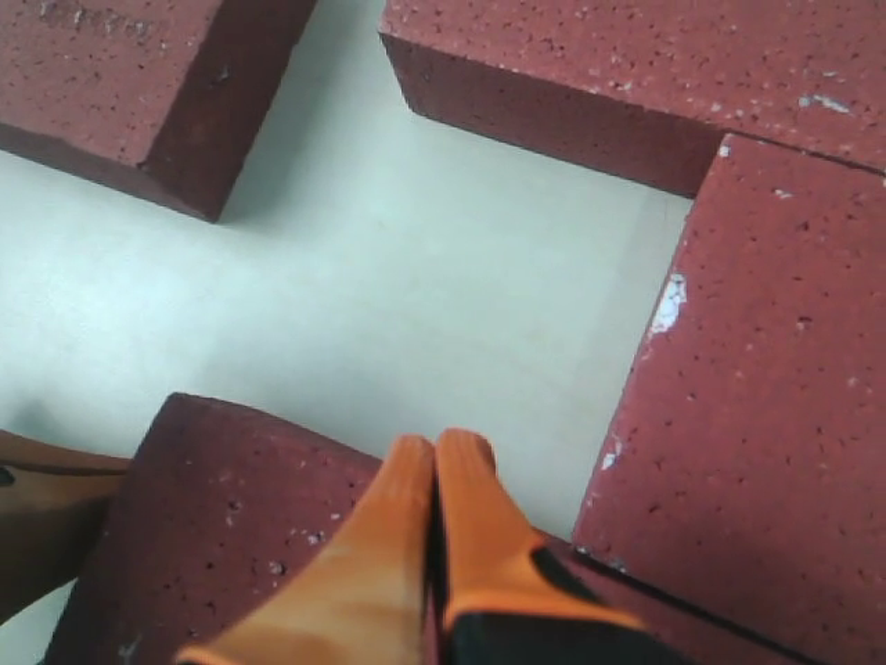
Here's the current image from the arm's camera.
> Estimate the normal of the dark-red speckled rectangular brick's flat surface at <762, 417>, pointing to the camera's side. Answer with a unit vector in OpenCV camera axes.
x=-0.14, y=-0.21, z=-0.97
